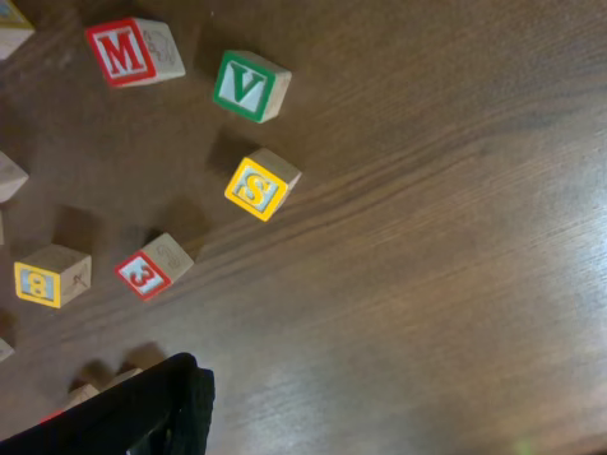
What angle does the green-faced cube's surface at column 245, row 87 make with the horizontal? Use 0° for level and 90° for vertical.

1 deg.

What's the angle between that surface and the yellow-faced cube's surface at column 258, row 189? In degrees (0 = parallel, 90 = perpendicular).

0 deg.

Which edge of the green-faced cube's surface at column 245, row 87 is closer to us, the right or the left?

Right.

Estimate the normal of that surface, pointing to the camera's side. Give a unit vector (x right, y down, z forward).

[-0.26, 0.37, -0.89]

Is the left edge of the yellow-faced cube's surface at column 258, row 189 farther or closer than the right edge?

Farther.

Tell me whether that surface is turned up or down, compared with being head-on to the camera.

Down.

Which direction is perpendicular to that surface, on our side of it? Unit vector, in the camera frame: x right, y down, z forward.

[-0.27, 0.37, -0.89]

